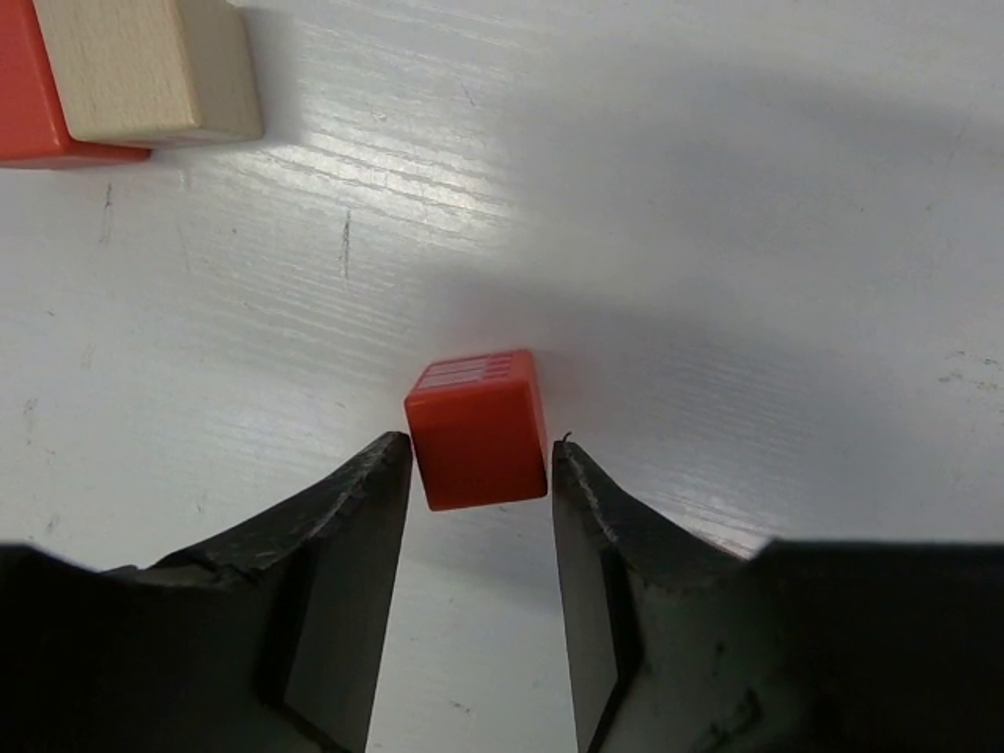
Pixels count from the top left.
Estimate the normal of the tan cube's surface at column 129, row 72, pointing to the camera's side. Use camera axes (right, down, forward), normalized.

[-0.06, 0.29, -0.96]

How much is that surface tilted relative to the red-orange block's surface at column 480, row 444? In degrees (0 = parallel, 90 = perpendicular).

3 deg

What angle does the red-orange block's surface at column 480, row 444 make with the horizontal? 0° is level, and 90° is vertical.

4 deg

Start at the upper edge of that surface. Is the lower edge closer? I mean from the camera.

no

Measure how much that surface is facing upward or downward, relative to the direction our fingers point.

30 deg up

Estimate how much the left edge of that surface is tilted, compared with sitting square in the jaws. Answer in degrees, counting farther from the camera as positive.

3

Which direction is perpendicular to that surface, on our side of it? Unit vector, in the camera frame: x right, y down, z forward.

[-0.05, 0.34, -0.94]

